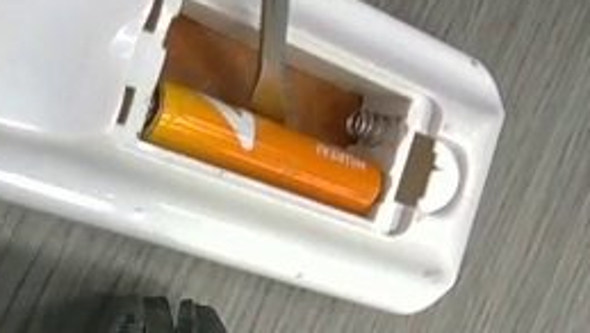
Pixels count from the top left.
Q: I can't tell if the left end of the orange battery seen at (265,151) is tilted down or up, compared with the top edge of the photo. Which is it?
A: up
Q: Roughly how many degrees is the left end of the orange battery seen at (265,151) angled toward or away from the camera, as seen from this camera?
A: 34° toward
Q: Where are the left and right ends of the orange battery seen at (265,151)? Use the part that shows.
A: (150,110) and (381,192)
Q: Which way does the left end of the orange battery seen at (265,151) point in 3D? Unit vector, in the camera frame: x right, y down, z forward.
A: [-0.77, -0.28, -0.58]
